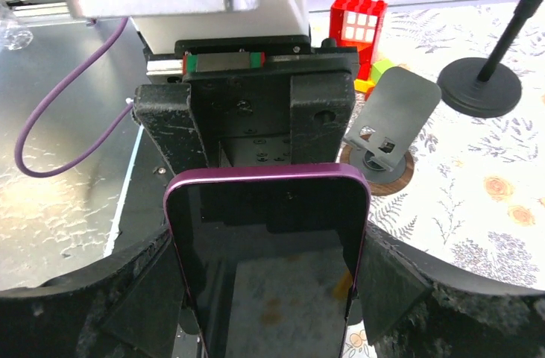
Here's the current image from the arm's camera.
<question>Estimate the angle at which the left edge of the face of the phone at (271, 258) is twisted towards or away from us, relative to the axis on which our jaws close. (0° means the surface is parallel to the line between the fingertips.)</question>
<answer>Towards us by 1°.</answer>
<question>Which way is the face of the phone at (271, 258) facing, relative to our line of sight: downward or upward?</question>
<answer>Downward.</answer>
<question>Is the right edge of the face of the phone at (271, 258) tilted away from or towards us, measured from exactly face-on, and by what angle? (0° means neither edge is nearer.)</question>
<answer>0°.</answer>
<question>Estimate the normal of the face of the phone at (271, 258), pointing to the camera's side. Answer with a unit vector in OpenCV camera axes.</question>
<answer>[0.00, 0.43, -0.90]</answer>
